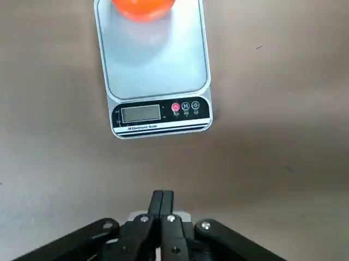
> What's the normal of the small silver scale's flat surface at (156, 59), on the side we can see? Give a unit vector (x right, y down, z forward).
(0.08, 0.06, -1.00)
